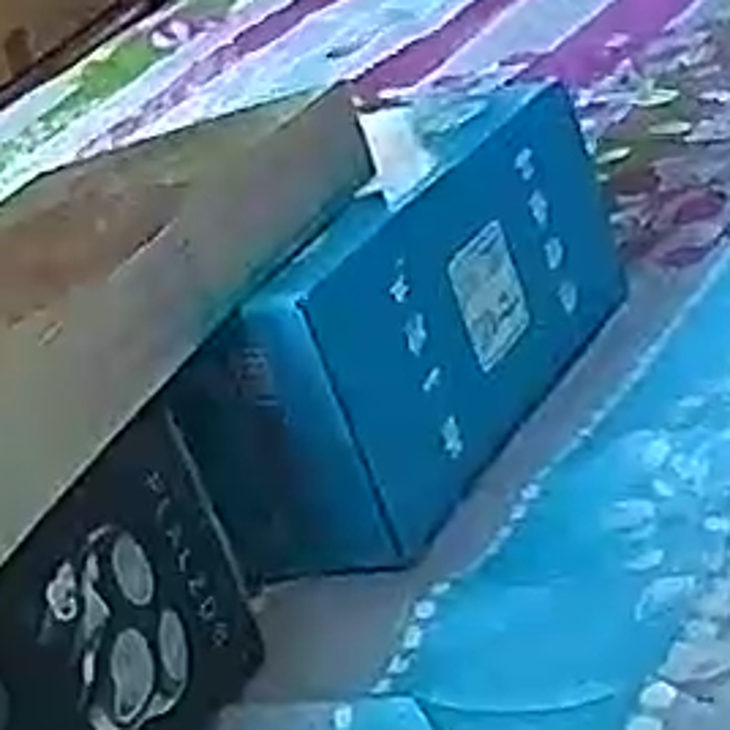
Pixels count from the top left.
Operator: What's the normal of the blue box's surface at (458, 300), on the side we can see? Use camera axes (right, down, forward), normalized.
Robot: [0.81, -0.14, -0.56]
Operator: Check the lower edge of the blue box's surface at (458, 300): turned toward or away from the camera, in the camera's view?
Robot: Toward
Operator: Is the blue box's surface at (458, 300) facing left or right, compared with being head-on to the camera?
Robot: Right
